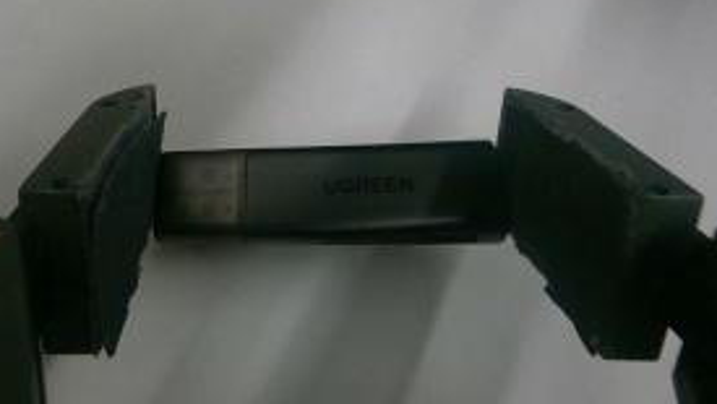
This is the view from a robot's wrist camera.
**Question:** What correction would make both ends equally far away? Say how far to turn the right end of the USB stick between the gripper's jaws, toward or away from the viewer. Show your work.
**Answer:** Ends: right (504, 199); left (155, 192)
Axis, left to right (right, down, forward): (0.99, 0.01, 0.12)
Result: turn it toward the viewer by 4°

